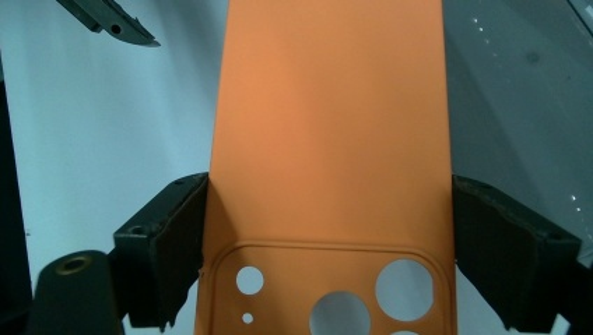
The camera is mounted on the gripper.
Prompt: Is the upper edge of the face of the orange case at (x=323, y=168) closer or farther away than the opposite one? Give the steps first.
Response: Normal (right, down, forward): [0.00, -0.21, -0.98]
Result: farther away

